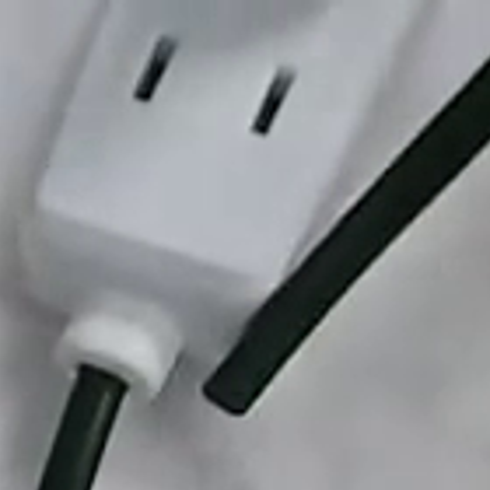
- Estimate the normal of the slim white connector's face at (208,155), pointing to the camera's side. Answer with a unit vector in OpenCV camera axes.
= (0.11, -0.42, -0.90)
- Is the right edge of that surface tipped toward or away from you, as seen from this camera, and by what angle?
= 6 degrees away from me
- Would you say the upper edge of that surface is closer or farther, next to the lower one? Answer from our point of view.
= Farther
